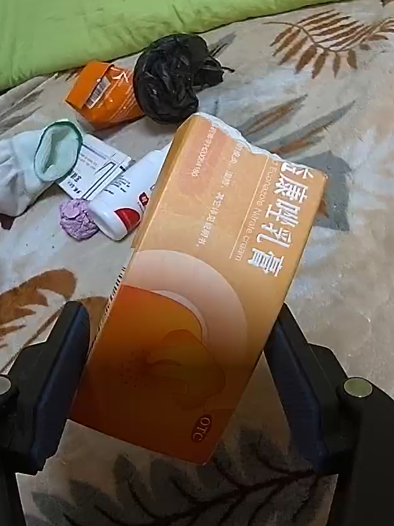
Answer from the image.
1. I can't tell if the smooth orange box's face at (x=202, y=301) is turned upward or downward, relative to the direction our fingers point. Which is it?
upward
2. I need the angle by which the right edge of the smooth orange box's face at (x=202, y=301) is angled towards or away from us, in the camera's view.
away from us by 4°
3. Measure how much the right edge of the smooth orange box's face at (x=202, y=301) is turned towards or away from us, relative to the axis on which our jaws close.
0°
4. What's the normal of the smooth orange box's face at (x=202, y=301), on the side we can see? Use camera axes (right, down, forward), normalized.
[0.06, -0.07, -1.00]
